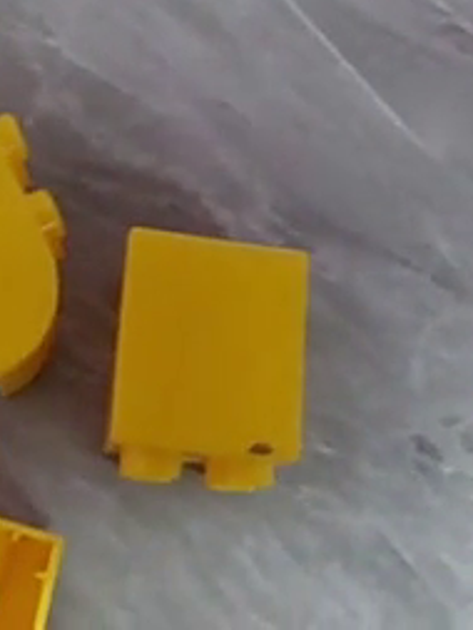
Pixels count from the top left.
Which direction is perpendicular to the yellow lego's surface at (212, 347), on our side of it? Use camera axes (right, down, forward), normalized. [0.17, -0.19, -0.97]
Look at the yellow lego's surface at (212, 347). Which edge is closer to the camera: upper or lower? lower
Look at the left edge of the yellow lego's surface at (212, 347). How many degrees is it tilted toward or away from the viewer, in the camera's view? toward by 8°
